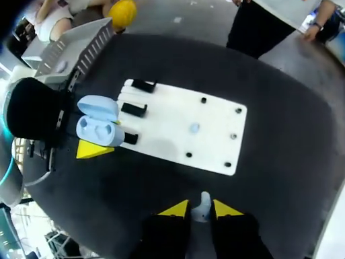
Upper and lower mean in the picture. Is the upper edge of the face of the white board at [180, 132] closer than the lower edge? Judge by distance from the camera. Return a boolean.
False
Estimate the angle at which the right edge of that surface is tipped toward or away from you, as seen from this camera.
4° toward.
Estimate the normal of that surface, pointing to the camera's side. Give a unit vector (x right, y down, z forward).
x=-0.12, y=-0.23, z=-0.97
